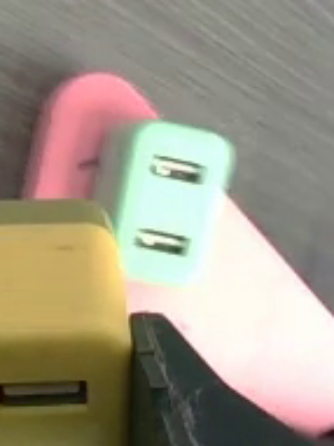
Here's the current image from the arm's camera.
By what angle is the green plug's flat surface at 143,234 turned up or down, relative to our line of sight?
8° down.
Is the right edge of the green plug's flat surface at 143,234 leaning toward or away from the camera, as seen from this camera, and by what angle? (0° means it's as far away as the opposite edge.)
23° away.
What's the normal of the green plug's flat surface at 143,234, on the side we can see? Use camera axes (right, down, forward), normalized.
[0.41, 0.12, -0.91]
